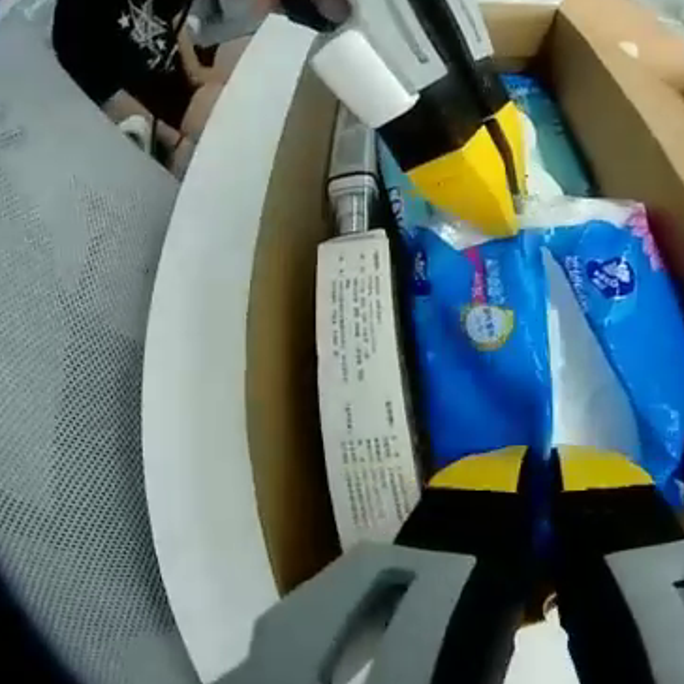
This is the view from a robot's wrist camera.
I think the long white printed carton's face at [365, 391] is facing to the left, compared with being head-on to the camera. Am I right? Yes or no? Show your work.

Normal (right, down, forward): [-0.23, -0.36, -0.90]
Result: Yes.

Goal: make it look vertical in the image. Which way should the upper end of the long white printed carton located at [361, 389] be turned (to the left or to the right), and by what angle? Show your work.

Ends: upper [354, 229]; lower [388, 546]
Result: Turn it 6° right.

